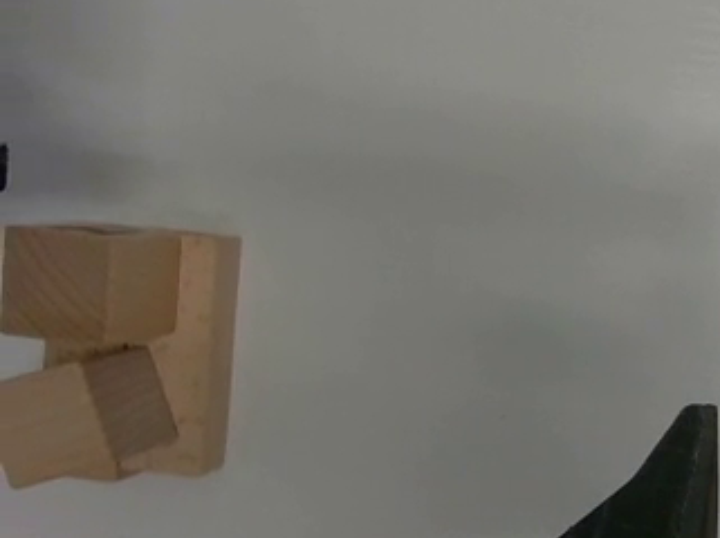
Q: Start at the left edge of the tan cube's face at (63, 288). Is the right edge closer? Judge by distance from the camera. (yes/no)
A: yes
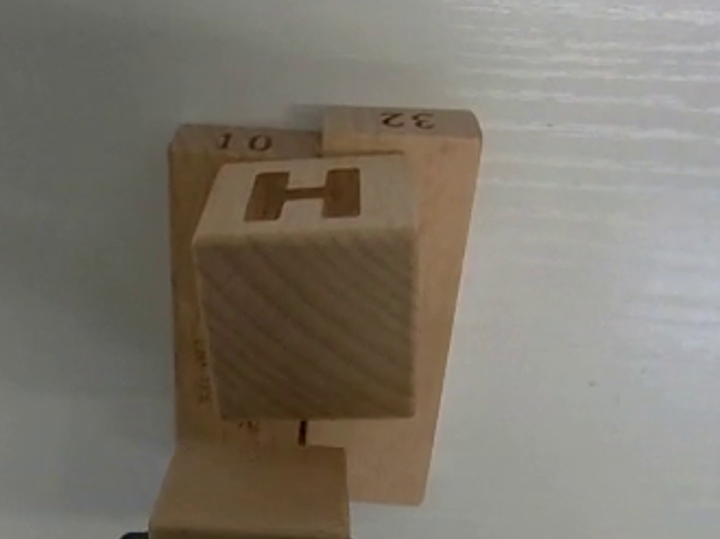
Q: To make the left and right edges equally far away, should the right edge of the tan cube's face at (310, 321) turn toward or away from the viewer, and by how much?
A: turn it 4 degrees away from the viewer
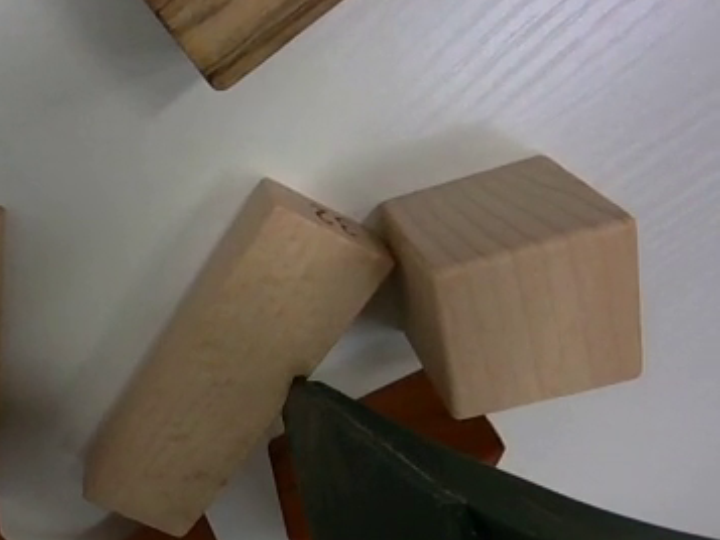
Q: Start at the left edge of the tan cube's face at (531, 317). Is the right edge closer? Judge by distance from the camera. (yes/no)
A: no
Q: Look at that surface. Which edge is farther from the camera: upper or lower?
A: lower
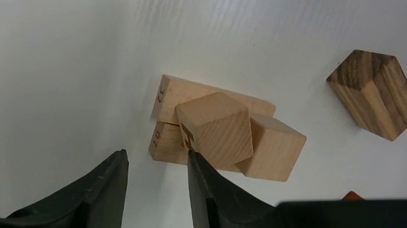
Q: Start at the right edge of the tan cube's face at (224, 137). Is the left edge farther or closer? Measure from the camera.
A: closer
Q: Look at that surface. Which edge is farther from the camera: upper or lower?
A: lower
